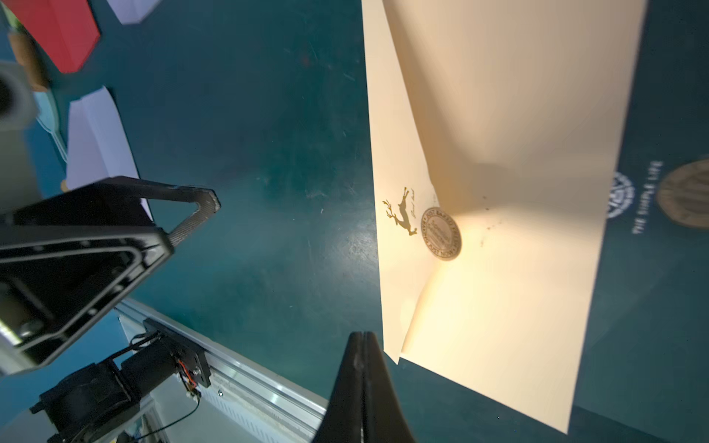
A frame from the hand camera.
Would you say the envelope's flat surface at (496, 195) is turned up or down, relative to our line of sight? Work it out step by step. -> Normal (right, down, forward): [-0.50, 0.33, -0.80]
Result: down
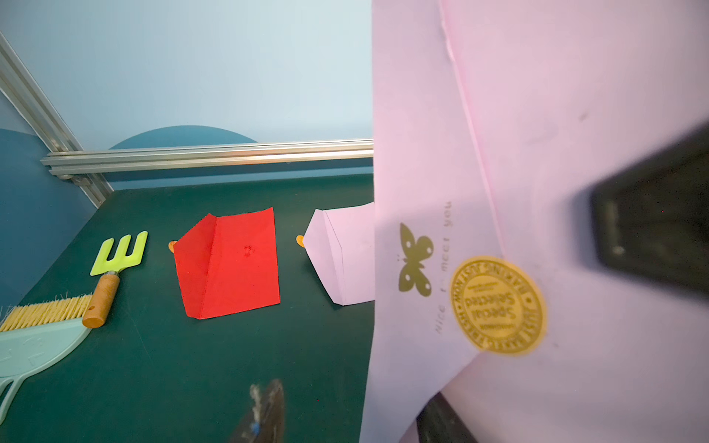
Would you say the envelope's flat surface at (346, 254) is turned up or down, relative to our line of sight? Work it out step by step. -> Normal (right, down, forward): [0.07, -0.75, -0.66]
Result: up
